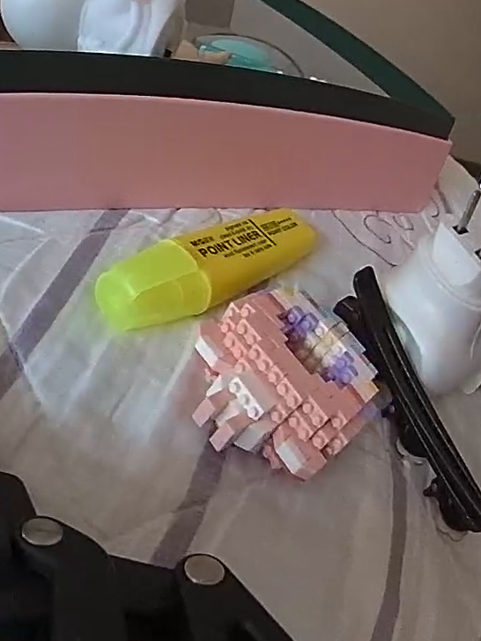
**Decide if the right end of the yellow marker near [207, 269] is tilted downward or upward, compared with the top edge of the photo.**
up

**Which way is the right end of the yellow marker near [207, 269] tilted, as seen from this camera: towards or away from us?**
away

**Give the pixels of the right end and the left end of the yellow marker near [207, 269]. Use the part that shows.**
[313, 222] and [98, 313]

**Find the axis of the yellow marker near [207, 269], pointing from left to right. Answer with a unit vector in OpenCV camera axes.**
[0.61, -0.30, 0.73]

